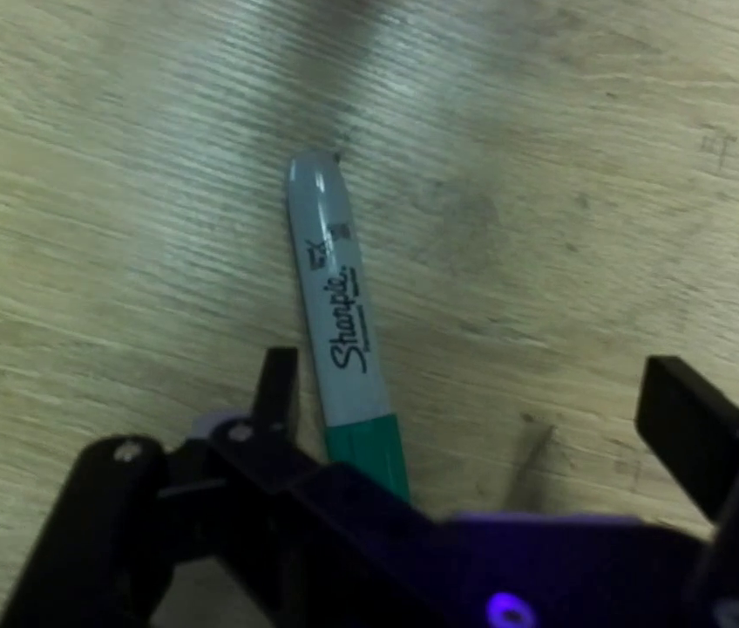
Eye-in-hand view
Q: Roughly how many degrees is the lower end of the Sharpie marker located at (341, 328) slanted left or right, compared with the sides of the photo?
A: Right by 11°
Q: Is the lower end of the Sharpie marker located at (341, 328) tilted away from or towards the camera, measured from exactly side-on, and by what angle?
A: Towards the camera by 6°
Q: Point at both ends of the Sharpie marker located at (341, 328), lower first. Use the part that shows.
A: (377, 506) and (306, 152)
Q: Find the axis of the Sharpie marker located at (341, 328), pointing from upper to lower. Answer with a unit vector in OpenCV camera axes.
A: (0.20, 0.97, -0.11)
